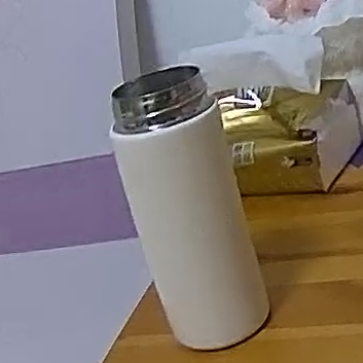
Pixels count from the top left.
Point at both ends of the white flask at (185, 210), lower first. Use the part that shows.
(231, 344) and (148, 73)
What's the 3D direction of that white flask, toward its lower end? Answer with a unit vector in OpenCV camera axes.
x=0.28, y=0.89, z=0.36
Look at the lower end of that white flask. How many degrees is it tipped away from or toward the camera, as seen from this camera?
Away from the camera by 24°.
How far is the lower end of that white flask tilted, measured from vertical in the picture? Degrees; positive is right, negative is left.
17
